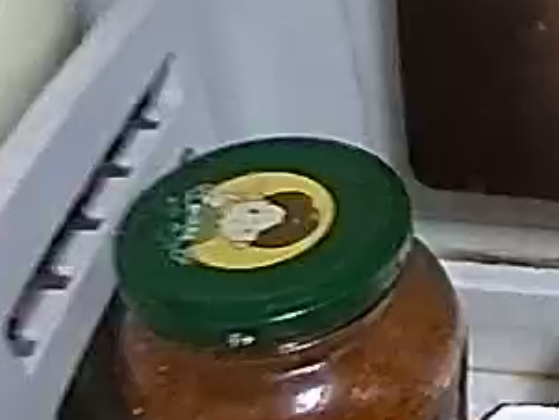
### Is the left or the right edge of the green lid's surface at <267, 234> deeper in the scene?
The left edge

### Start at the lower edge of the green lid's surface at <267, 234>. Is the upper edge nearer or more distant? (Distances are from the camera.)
More distant

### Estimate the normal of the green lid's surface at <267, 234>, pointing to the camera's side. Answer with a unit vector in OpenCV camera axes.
[-0.16, -0.80, -0.58]

